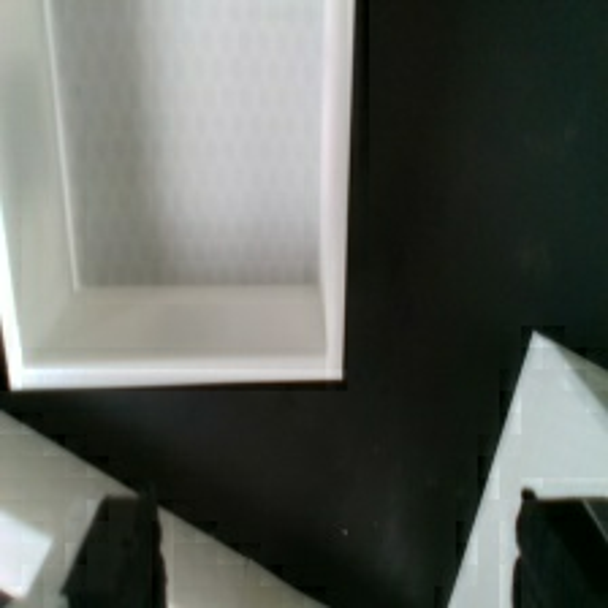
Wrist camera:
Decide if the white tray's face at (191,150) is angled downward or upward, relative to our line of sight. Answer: down
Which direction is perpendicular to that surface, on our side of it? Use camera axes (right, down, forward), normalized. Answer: (0.06, 0.36, -0.93)
